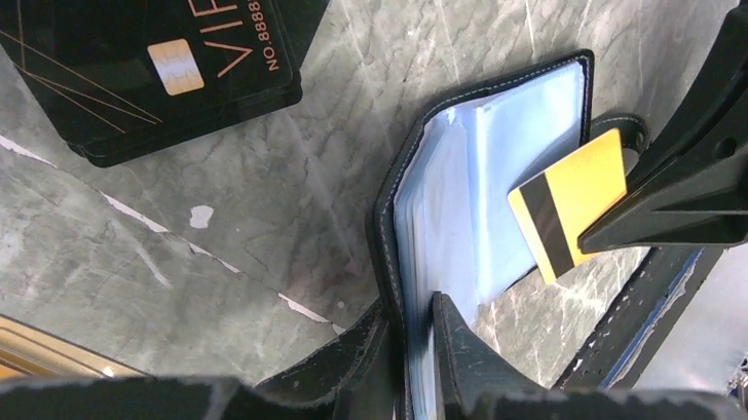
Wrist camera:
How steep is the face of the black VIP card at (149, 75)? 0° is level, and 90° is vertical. 2 deg
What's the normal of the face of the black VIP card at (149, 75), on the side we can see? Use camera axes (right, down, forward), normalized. (0.49, 0.33, -0.81)
